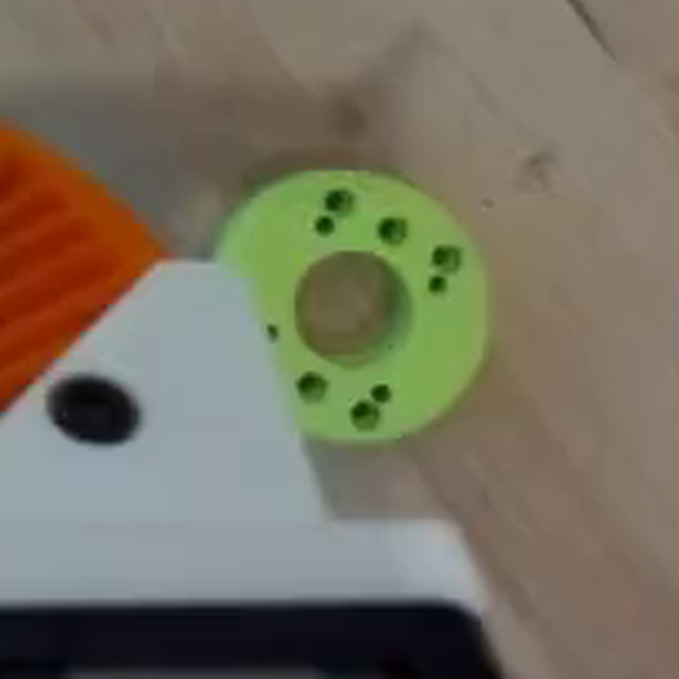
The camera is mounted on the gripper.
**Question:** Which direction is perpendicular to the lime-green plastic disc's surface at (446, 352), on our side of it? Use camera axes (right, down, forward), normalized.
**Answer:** x=0.25, y=0.24, z=-0.94

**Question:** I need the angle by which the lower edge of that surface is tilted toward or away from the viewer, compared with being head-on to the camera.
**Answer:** 15 degrees away

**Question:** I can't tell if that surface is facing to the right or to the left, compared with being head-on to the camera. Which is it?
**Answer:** right

